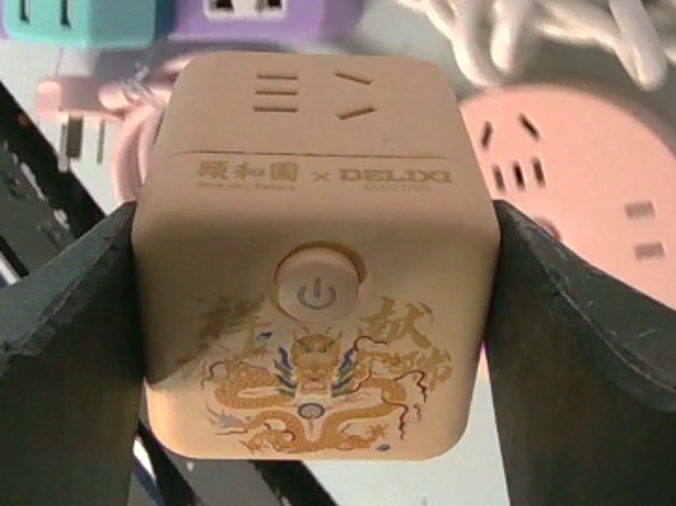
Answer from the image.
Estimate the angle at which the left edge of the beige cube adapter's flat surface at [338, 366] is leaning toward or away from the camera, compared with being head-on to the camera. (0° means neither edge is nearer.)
4 deg toward the camera
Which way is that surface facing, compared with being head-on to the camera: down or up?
Down
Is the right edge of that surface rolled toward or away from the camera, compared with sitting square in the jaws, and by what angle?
3 deg away from the camera
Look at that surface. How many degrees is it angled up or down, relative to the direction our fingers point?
29 deg up
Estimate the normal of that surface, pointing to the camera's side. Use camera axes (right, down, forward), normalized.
(0.06, 0.52, -0.85)
